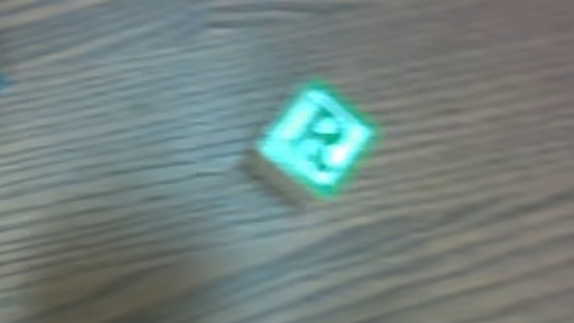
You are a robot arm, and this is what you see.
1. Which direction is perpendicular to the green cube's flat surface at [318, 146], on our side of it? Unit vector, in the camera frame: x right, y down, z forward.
(0.17, -0.11, -0.98)
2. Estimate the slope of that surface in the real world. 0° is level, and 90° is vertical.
3°.
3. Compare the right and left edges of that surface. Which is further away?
Right.
